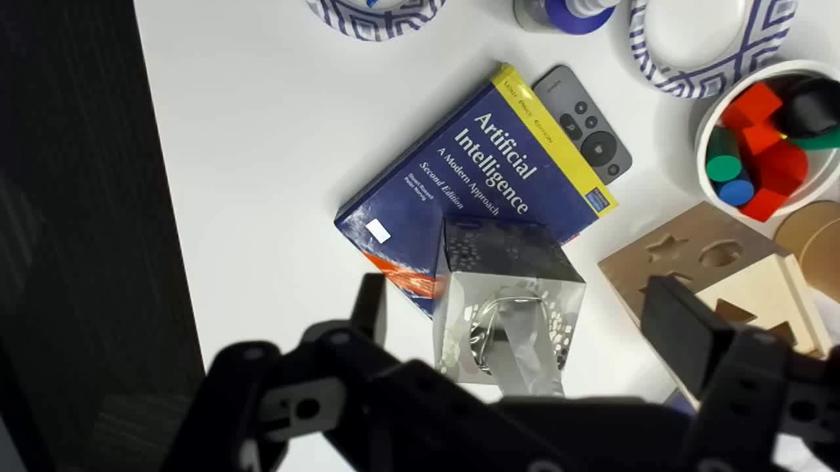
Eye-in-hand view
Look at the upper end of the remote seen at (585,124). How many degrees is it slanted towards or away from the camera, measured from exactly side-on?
20 deg towards
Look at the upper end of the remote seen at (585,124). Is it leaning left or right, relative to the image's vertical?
Left
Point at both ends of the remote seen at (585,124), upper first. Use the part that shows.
(548,73) and (622,175)
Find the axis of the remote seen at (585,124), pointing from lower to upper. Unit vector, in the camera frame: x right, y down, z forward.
(-0.66, -0.69, -0.31)
